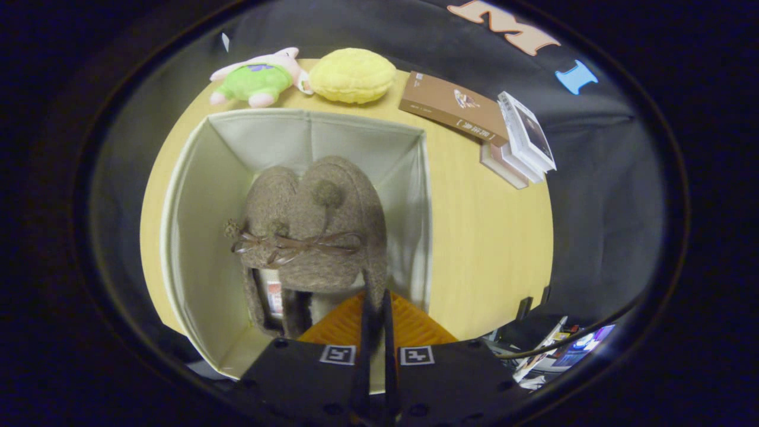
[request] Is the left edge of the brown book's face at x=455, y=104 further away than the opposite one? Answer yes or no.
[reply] No
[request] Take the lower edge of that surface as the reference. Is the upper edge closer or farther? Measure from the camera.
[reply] Farther
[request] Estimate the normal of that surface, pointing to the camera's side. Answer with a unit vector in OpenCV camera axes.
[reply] [0.15, -0.21, -0.97]
